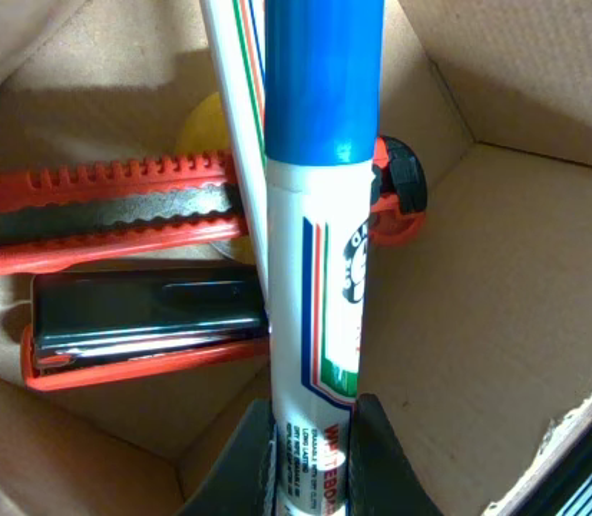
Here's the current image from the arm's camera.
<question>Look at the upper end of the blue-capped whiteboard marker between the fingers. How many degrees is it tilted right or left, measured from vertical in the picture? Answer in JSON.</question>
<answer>{"direction": "right", "degrees": 1}</answer>
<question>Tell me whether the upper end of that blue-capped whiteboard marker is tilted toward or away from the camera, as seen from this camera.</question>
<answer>toward</answer>
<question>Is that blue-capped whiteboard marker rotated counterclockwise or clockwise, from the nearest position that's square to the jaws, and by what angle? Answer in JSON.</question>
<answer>{"direction": "none", "degrees": 0}</answer>
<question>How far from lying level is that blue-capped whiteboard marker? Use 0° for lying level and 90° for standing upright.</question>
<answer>1°</answer>
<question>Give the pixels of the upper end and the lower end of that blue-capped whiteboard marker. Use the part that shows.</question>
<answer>(323, 0) and (310, 515)</answer>
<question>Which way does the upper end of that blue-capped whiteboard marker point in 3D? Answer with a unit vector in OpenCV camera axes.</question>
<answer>(0.01, -0.93, -0.36)</answer>
